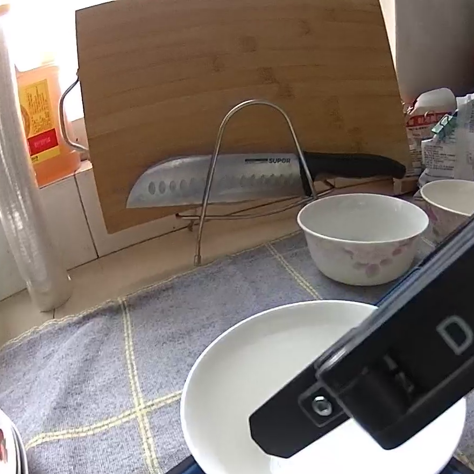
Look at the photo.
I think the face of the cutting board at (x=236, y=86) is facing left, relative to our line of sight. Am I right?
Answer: no
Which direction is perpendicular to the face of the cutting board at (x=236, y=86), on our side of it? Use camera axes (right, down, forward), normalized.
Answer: x=0.26, y=0.03, z=-0.97
